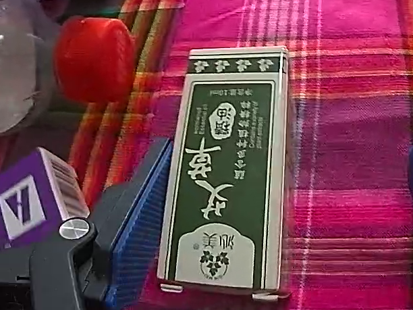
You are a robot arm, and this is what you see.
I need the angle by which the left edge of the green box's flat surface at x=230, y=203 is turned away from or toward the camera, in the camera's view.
Away from the camera by 14 degrees.
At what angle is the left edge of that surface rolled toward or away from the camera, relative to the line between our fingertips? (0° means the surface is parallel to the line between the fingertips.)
Away from the camera by 6 degrees.
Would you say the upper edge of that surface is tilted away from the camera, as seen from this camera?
Yes.
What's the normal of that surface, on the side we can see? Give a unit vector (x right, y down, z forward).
(-0.28, -0.28, -0.92)
